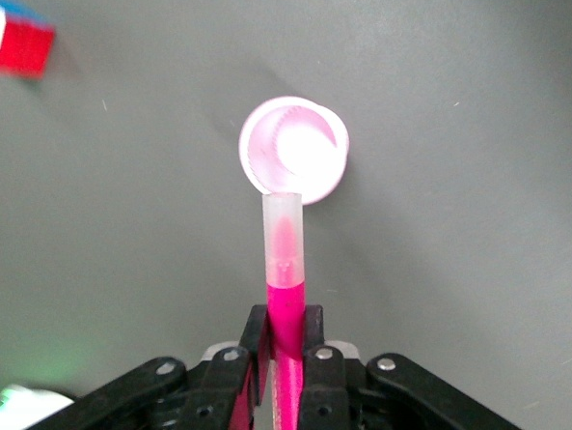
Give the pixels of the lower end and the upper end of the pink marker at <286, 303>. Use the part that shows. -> <289, 429> and <283, 193>
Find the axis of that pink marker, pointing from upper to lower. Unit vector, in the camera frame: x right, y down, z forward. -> [0.02, 0.99, 0.15]
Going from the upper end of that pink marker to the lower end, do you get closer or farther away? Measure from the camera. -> Farther away
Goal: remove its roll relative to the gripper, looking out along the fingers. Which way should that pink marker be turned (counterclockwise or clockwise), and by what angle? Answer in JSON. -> {"turn": "none", "degrees": 0}
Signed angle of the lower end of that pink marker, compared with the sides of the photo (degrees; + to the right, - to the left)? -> 1
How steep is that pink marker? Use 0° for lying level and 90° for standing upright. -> 7°
